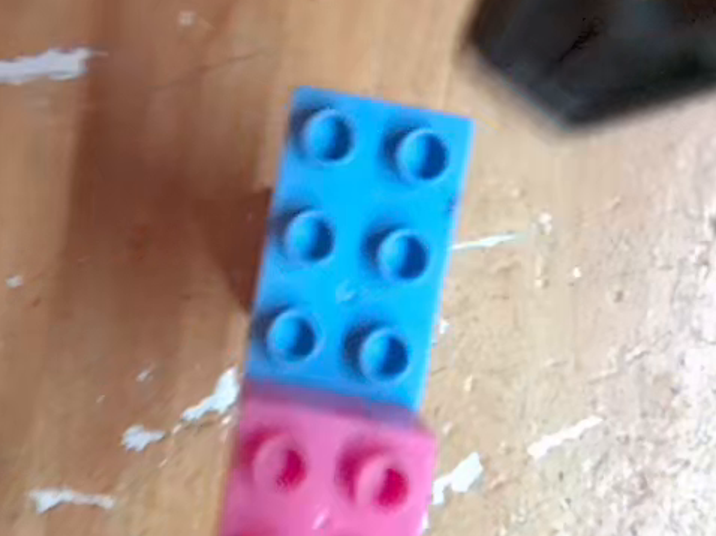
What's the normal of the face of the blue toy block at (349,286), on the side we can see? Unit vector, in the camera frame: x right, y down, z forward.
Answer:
(0.13, -0.08, -0.99)
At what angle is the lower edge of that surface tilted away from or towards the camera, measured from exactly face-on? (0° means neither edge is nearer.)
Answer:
Towards by 4°
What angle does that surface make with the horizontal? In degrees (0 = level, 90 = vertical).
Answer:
8°
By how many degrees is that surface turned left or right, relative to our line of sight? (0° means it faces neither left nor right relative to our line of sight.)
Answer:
Right by 7°
